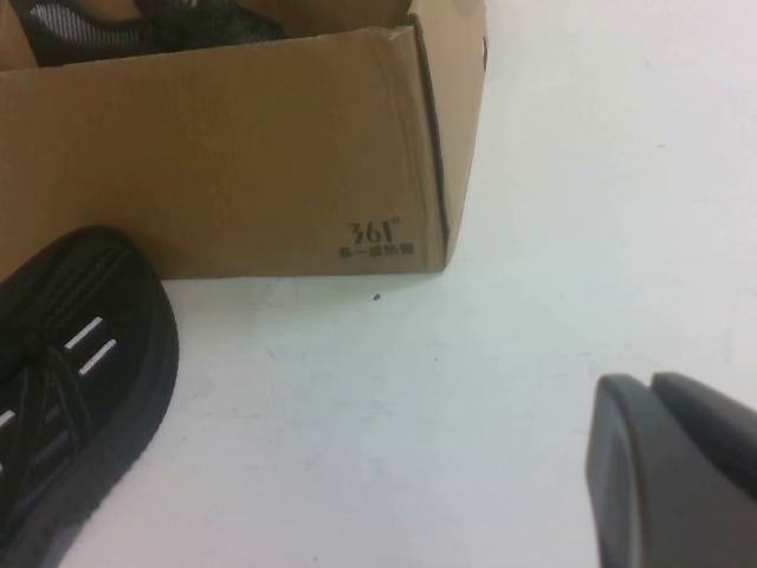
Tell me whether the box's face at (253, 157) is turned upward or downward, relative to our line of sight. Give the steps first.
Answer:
Normal (right, down, forward): (-0.16, 0.70, -0.70)
Result: Down.
